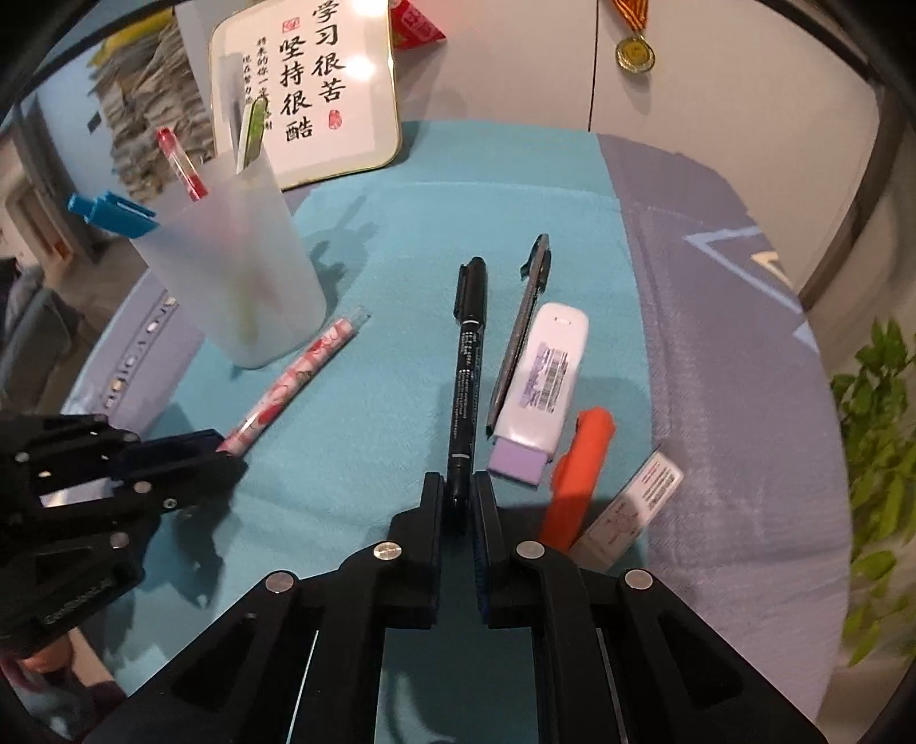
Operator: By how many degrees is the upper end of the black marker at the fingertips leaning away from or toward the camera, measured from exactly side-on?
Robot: Away by 30 degrees.
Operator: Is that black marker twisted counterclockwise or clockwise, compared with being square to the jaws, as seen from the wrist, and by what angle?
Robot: Clockwise by 6 degrees.
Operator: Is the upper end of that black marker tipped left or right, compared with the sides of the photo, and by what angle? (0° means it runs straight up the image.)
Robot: Right by 4 degrees.
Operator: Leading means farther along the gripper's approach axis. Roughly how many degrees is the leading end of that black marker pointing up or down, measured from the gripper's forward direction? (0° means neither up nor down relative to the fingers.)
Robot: Up by 49 degrees.
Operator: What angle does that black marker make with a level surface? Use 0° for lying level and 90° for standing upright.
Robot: 3 degrees.
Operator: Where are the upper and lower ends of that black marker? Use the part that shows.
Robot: (475, 257) and (455, 531)
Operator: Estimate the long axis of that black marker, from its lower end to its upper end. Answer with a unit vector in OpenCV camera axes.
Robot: (0.08, -0.87, 0.48)
